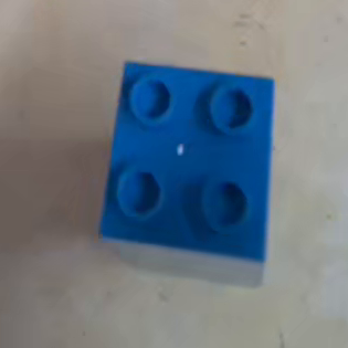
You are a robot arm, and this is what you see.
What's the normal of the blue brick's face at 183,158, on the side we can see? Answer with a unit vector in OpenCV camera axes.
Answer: (-0.04, -0.13, -0.99)
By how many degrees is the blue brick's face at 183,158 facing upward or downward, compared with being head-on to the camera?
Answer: 9 degrees up
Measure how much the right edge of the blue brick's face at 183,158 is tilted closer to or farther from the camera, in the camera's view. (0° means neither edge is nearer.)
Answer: 1 degree closer
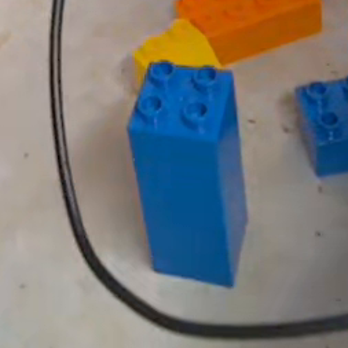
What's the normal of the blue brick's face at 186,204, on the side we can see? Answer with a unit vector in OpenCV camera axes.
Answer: (-0.21, 0.75, -0.63)
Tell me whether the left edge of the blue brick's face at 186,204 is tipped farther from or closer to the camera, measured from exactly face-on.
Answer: Farther
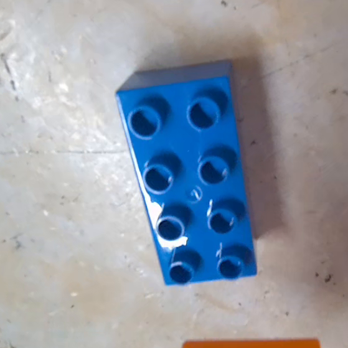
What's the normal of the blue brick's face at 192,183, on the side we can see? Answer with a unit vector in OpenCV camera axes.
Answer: (-0.11, 0.42, -0.90)
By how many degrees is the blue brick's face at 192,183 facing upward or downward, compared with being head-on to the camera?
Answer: 26 degrees down
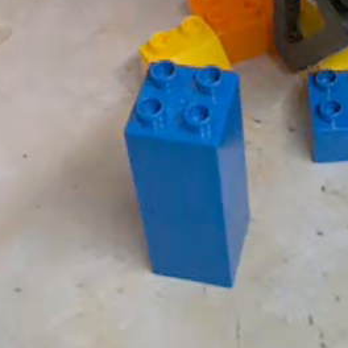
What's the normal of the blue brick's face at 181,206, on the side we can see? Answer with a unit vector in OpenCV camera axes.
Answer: (-0.23, 0.76, -0.61)
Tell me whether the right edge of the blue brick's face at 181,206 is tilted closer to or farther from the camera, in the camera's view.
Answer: Closer
